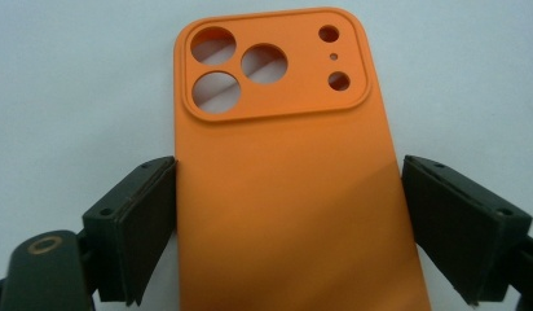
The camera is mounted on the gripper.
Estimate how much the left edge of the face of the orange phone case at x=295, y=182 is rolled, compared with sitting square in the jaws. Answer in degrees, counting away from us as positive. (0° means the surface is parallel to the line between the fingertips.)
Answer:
1
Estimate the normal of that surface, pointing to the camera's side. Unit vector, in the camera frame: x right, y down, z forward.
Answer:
[0.01, -0.20, -0.98]
